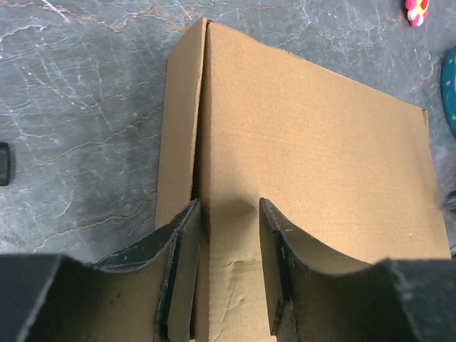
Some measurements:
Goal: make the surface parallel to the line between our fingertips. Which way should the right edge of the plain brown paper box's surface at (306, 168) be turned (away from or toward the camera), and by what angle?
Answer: Turn it toward the camera by 31°
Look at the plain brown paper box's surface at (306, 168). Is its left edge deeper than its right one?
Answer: No
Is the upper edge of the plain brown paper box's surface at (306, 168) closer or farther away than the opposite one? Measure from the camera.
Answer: Farther away
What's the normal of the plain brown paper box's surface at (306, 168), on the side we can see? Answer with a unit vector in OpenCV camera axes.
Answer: (0.51, -0.16, -0.85)
